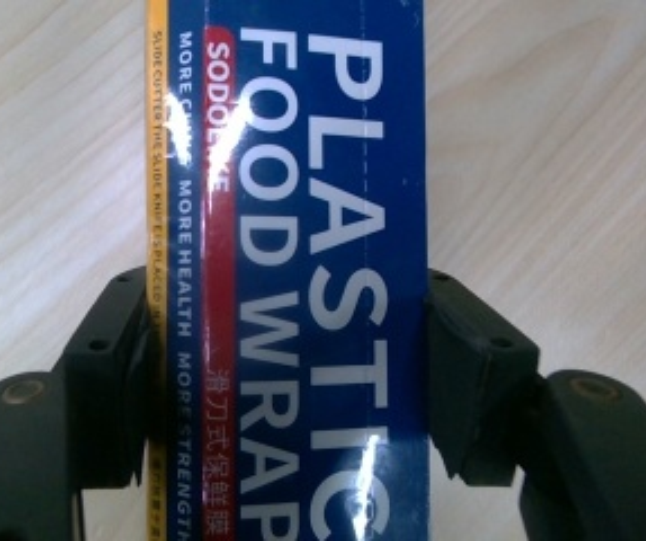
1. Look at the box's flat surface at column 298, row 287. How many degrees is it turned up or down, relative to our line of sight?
2° up
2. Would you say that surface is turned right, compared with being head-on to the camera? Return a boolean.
true
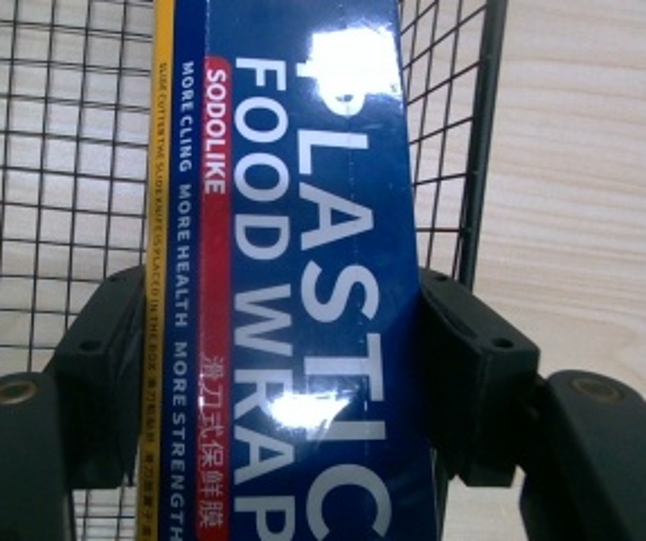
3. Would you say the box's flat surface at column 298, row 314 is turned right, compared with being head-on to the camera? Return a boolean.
true
